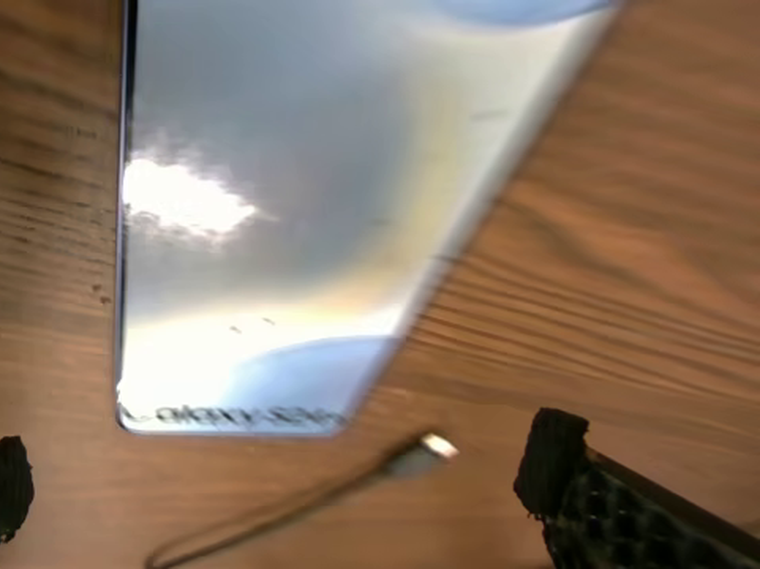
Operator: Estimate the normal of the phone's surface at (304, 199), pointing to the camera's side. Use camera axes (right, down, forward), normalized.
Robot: (0.26, 0.72, -0.64)
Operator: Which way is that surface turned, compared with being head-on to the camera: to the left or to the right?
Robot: Right.
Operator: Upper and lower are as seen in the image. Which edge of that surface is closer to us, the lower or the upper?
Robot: Upper.
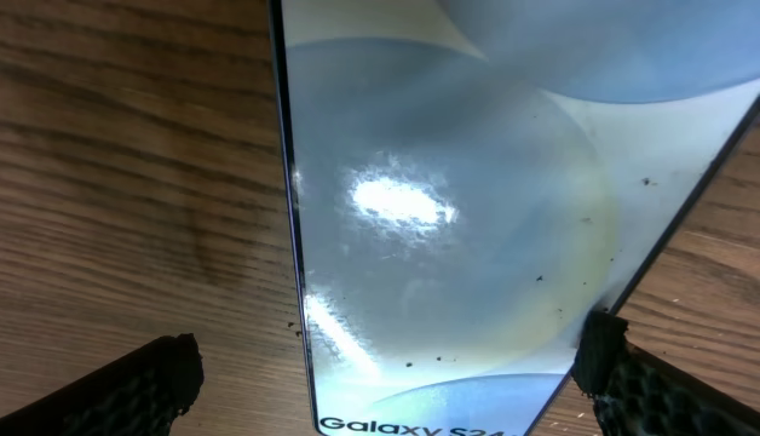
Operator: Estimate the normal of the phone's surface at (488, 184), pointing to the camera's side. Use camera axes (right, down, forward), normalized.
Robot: (-0.04, 0.62, -0.79)
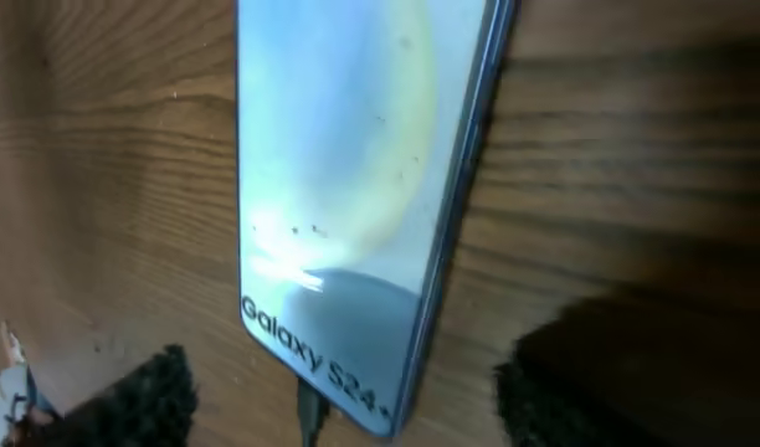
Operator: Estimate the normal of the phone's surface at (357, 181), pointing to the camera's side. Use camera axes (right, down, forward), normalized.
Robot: (-0.58, 0.28, -0.77)
